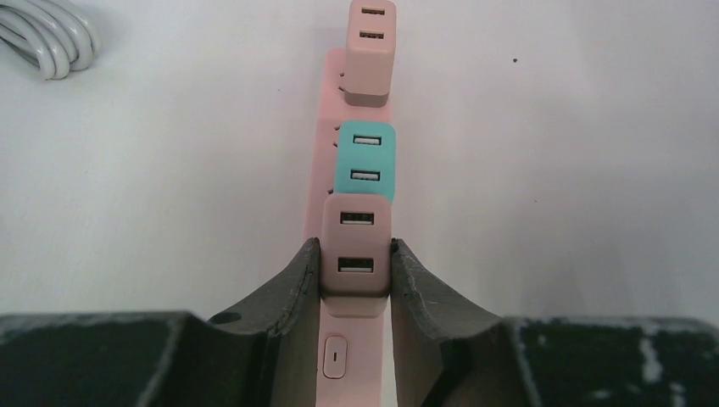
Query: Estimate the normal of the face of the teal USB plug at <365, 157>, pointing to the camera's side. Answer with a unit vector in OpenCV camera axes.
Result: (0.08, -0.29, -0.95)
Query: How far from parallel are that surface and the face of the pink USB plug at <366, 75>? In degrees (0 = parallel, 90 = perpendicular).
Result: 70°
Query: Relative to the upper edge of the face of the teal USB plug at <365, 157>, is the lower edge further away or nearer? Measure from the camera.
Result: nearer
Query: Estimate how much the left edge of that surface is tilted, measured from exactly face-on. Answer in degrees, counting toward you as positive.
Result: 6
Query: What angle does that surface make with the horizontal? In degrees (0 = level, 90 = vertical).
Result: 7°
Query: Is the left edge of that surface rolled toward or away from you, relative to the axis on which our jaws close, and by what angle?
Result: 5° toward me
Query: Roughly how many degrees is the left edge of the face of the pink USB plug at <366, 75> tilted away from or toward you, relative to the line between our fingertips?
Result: 3° away from me
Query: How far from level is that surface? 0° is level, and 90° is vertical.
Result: 76°
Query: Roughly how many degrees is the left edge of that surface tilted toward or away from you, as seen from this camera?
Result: 3° away from me
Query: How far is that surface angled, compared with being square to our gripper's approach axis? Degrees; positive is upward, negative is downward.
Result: -3
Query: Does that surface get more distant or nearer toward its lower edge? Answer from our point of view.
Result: more distant
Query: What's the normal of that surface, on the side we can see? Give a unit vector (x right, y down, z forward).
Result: (-0.06, 0.79, -0.60)
